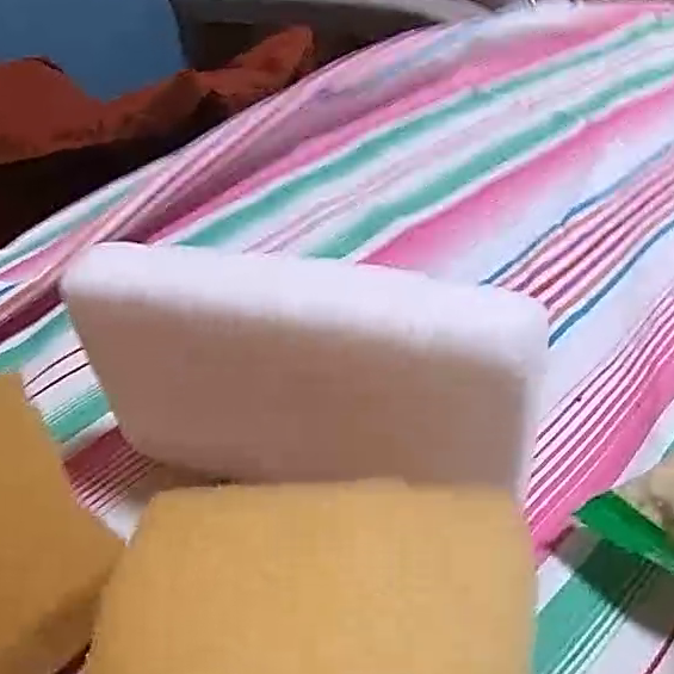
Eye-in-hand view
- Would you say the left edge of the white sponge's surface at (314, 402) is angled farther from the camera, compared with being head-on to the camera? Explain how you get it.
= Normal (right, down, forward): [-0.37, 0.59, -0.71]
Result: Yes
